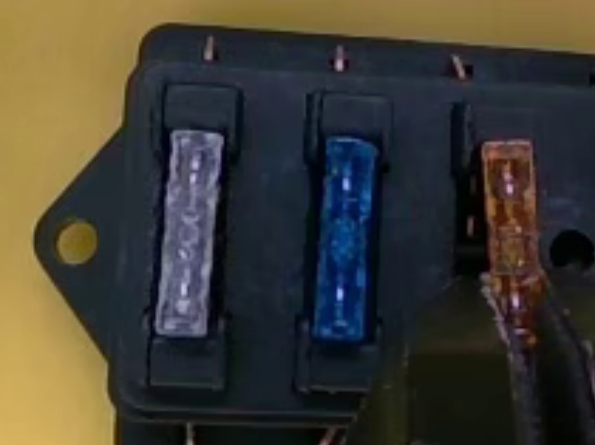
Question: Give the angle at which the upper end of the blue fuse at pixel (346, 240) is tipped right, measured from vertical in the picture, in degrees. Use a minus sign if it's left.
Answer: 3

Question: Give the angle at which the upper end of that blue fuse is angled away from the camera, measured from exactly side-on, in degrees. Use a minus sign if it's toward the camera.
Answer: 6

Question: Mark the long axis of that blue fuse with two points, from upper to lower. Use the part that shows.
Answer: (352, 136) and (339, 345)

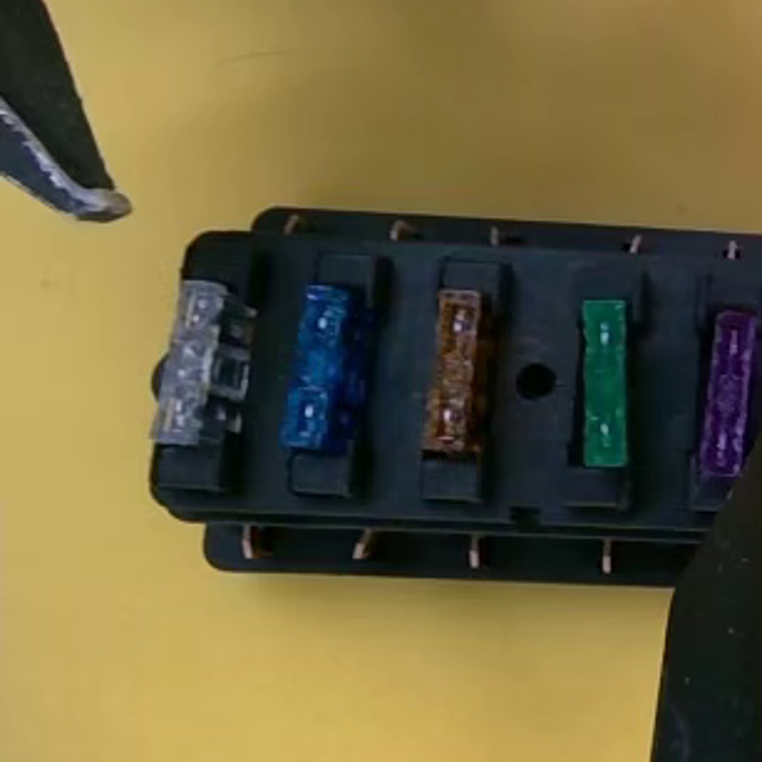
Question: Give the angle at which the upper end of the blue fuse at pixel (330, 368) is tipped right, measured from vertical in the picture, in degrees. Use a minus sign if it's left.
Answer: 7

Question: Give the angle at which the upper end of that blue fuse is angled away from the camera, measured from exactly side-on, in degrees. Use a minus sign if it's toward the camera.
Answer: 8

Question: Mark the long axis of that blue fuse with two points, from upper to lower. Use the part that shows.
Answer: (341, 287) and (320, 451)

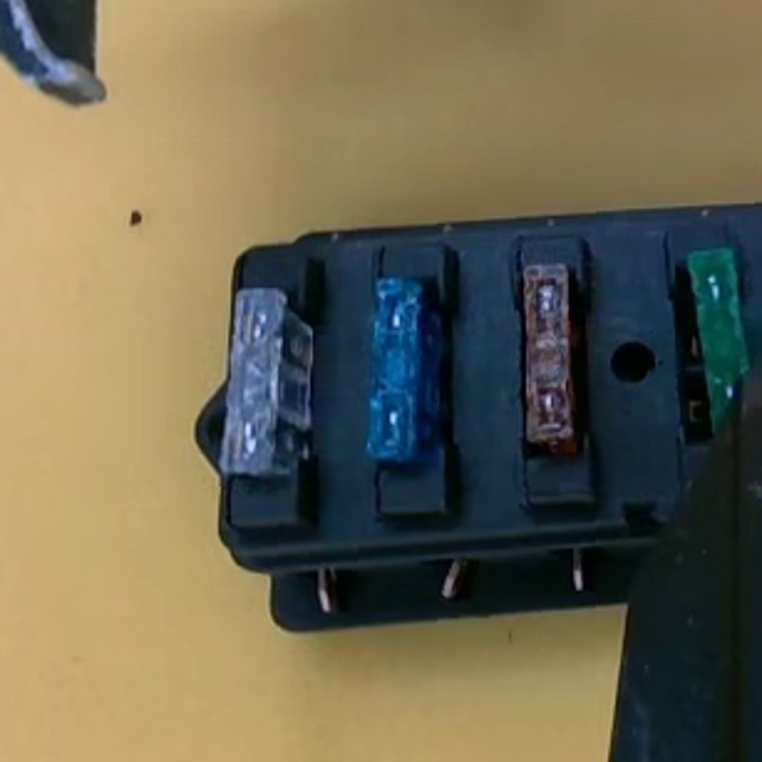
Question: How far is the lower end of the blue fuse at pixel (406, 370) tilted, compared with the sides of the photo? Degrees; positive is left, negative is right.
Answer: 0

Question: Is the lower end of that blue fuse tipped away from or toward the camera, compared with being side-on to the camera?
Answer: toward the camera

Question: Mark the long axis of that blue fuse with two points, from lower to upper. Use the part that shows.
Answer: (407, 462) and (405, 279)

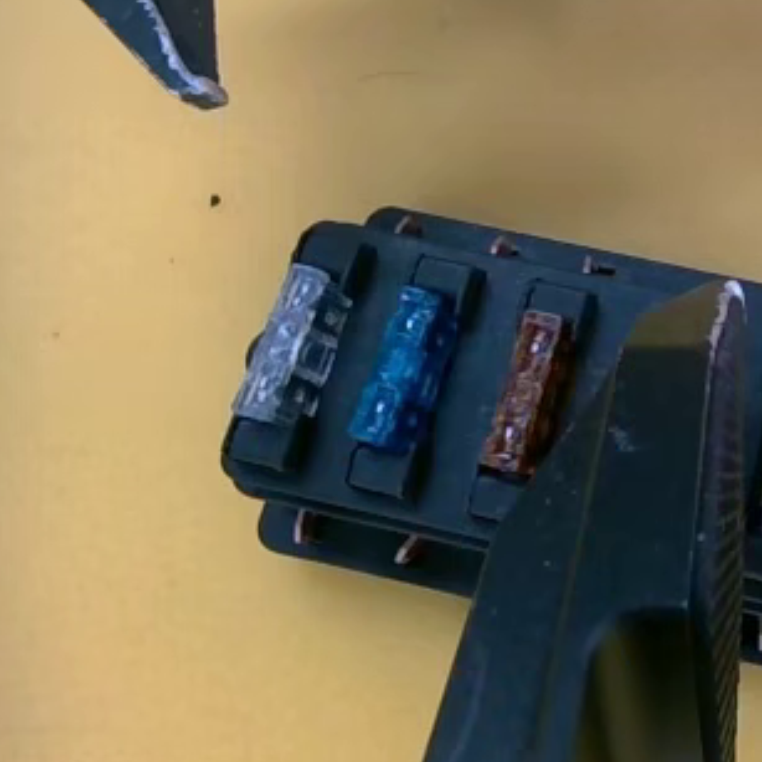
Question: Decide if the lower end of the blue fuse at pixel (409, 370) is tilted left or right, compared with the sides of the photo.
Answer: left

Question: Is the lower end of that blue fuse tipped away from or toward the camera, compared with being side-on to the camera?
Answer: toward the camera

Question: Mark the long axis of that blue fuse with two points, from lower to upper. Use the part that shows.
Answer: (380, 450) and (437, 293)

